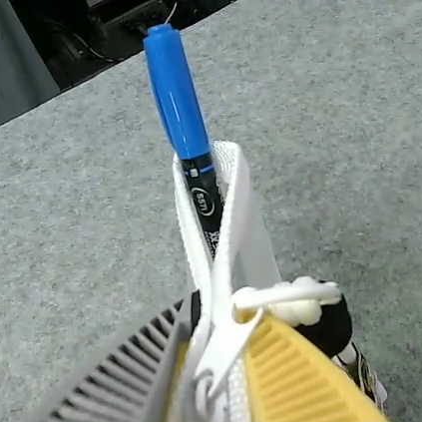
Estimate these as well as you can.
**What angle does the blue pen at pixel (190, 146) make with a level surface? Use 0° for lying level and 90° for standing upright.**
53°

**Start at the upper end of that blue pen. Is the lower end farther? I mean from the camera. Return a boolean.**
true

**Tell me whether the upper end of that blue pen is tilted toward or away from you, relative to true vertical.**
away

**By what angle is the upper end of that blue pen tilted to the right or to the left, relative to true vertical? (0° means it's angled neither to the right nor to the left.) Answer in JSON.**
{"direction": "left", "degrees": 1}

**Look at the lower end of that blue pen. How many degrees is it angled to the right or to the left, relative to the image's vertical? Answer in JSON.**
{"direction": "right", "degrees": 17}

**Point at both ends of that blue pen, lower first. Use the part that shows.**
(223, 254) and (154, 26)

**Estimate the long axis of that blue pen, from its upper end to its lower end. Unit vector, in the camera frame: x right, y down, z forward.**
[0.27, 0.90, 0.33]

